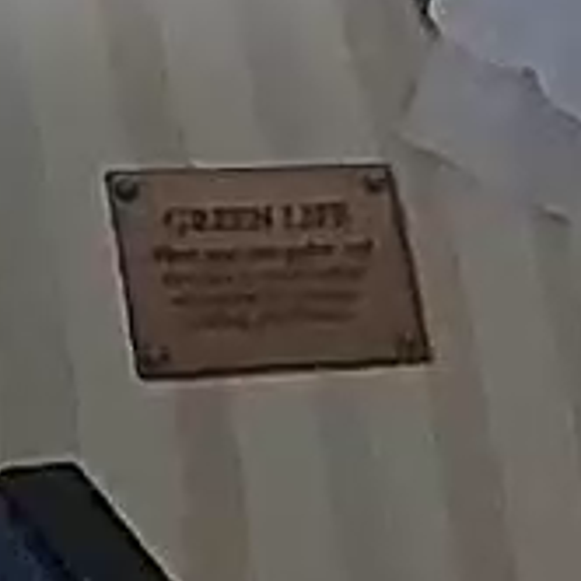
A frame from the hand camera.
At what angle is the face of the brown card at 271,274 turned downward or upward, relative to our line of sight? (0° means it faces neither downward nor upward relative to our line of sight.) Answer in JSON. {"direction": "up", "degrees": 27}
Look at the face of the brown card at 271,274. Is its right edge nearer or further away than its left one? Further away.
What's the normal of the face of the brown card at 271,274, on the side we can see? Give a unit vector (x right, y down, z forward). (0.39, -0.41, -0.82)
